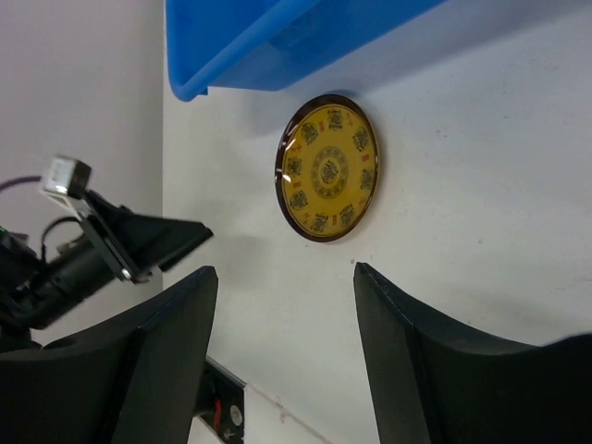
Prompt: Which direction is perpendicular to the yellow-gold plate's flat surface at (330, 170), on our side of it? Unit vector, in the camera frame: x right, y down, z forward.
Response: x=-0.76, y=0.03, z=-0.65

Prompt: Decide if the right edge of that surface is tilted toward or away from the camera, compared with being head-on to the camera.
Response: Toward.

